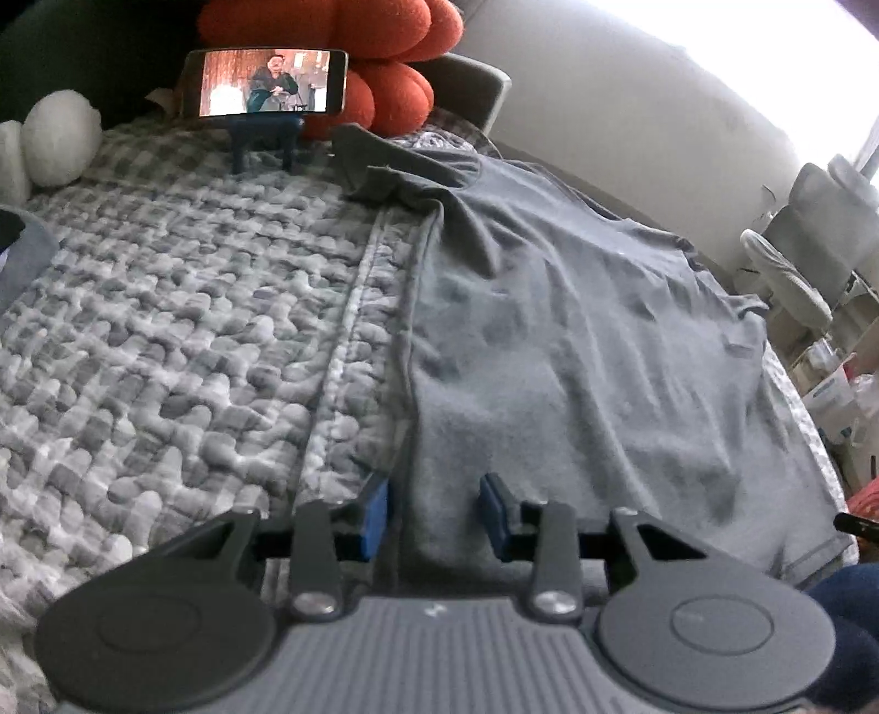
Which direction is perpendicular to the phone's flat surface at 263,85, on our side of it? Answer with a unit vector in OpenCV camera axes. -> (0.51, 0.34, -0.79)
